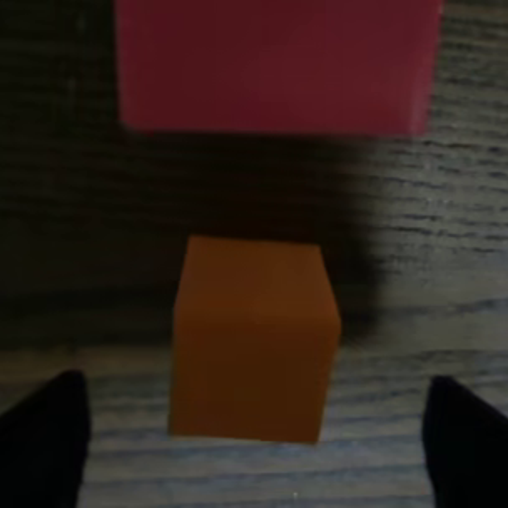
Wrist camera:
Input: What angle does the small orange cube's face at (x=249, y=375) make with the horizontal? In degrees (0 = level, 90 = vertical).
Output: 2 degrees
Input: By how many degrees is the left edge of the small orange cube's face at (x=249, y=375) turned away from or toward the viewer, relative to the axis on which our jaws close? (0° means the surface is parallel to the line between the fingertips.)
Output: toward the viewer by 5 degrees
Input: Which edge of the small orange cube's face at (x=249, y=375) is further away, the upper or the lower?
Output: the lower edge
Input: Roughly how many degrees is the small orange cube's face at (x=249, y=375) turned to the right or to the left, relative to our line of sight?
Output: to the right by 1 degree
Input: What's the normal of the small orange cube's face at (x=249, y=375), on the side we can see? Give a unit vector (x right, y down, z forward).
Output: (0.02, 0.40, -0.91)
